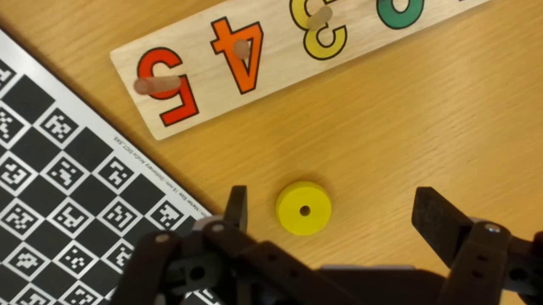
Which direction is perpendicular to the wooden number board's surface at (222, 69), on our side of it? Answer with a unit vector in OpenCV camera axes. (0.08, 0.24, -0.97)
